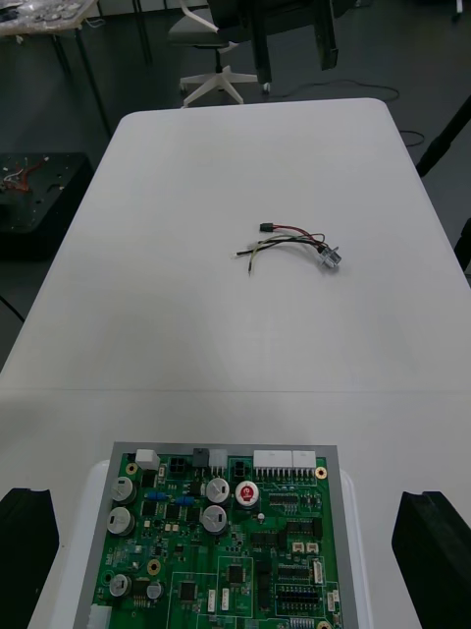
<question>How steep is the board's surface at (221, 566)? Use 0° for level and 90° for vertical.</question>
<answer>3°</answer>
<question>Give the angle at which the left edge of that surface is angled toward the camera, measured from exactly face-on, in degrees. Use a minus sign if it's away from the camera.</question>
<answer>-7</answer>
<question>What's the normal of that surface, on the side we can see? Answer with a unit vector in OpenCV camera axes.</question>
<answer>(-0.09, -0.59, -0.80)</answer>
